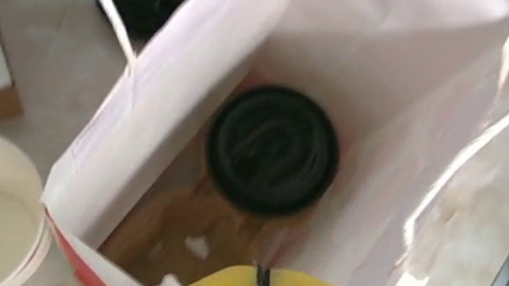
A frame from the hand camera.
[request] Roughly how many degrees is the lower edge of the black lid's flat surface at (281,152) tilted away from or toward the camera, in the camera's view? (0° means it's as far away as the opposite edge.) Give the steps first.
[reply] Normal (right, down, forward): x=-0.02, y=-0.08, z=-1.00
Result: toward by 4°
